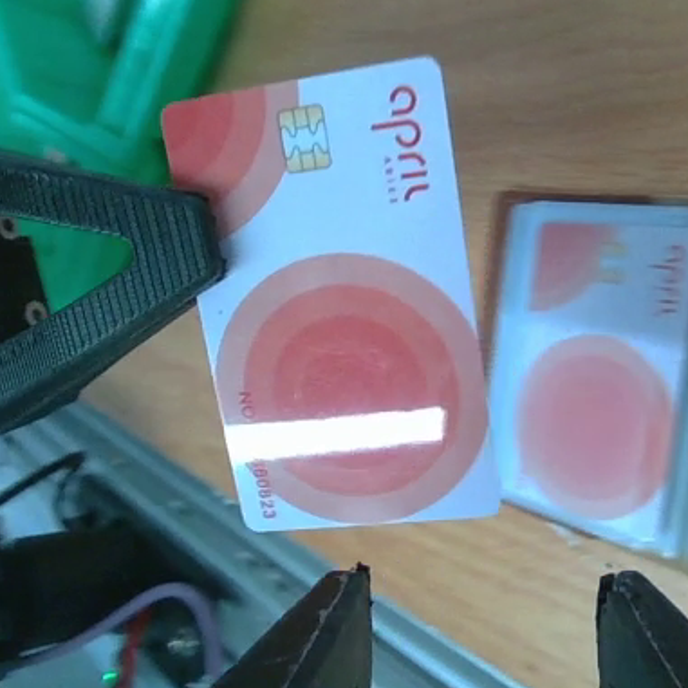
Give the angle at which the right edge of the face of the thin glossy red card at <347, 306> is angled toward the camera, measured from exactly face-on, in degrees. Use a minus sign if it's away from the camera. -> 20
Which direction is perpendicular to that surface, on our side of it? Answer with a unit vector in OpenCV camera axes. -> x=-0.34, y=0.16, z=-0.93
